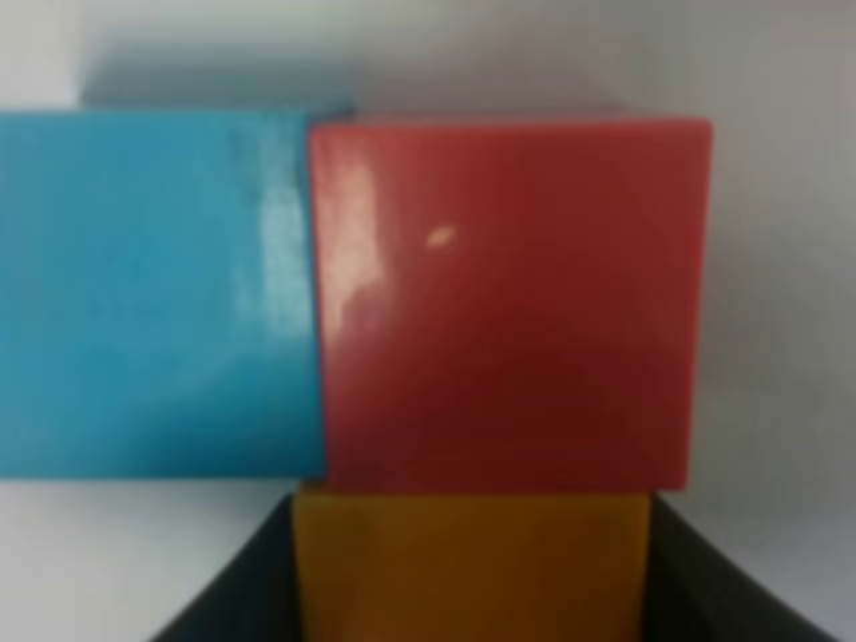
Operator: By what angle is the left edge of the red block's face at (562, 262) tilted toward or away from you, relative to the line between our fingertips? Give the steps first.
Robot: Normal (right, down, forward): x=-0.10, y=0.18, z=-0.98
Line between the fingertips: x=1.00, y=0.01, z=0.03
Result: Away by 7°
